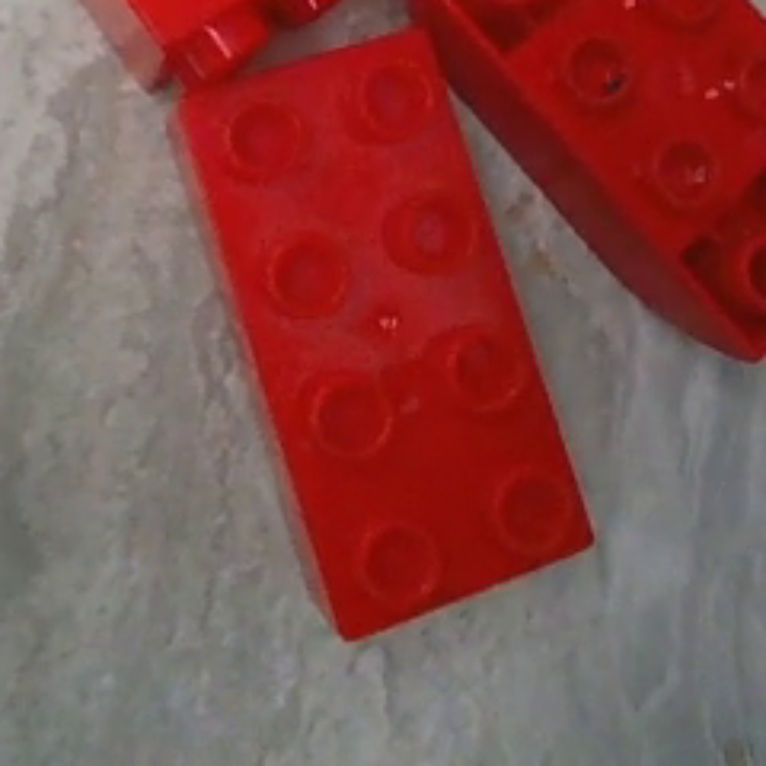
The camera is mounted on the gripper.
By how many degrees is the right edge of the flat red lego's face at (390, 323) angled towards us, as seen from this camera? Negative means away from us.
-13
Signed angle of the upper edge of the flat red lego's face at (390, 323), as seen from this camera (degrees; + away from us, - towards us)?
-1
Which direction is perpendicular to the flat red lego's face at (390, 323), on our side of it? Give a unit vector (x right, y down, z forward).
[0.23, 0.06, -0.97]
